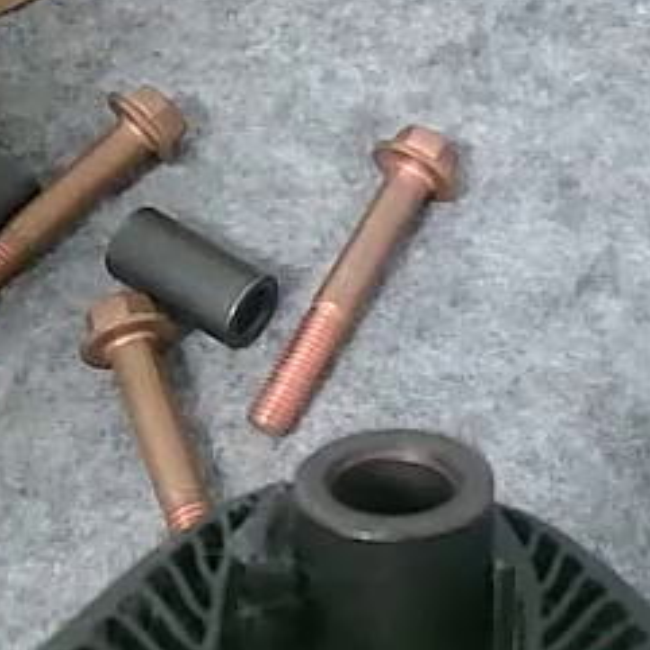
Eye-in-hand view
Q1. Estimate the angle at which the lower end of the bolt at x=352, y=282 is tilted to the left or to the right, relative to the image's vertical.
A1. left by 31 deg

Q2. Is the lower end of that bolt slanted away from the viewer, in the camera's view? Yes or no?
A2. no

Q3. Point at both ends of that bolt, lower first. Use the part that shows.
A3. x=264, y=431 and x=440, y=134

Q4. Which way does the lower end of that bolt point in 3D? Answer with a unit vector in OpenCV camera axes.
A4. [-0.49, 0.84, -0.23]

